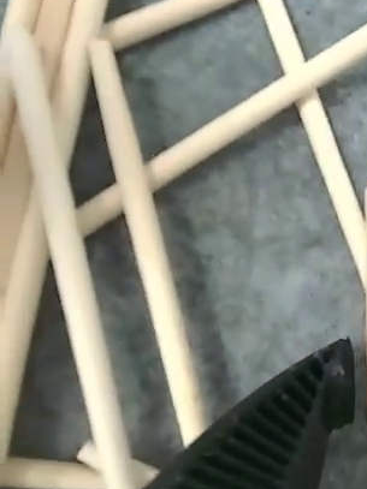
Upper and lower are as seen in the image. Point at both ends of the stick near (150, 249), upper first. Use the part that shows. (99, 40) and (196, 441)
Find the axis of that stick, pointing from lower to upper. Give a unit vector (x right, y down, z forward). [-0.21, -0.96, 0.16]
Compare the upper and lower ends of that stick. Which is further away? upper
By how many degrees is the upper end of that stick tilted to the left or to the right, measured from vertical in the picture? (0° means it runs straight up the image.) left by 14 degrees
